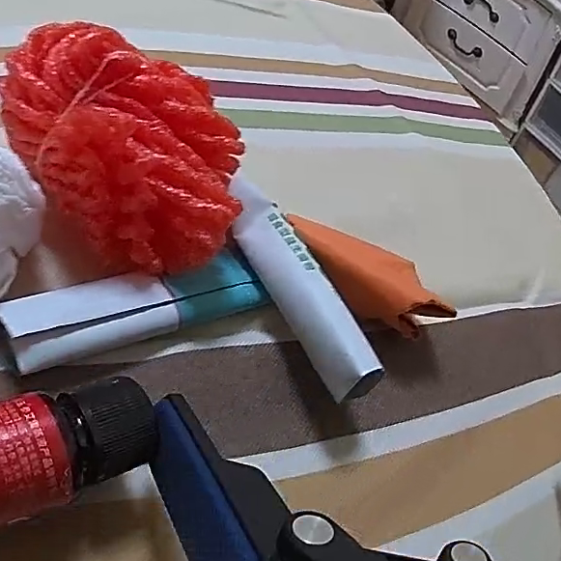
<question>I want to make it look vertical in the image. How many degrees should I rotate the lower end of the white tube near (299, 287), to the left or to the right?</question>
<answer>turn it 32° left</answer>
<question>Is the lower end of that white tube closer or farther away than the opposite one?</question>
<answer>closer</answer>
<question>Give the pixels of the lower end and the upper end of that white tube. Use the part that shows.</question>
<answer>(362, 395) and (228, 183)</answer>
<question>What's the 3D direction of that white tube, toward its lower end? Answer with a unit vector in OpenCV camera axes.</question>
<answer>(0.52, 0.77, -0.37)</answer>
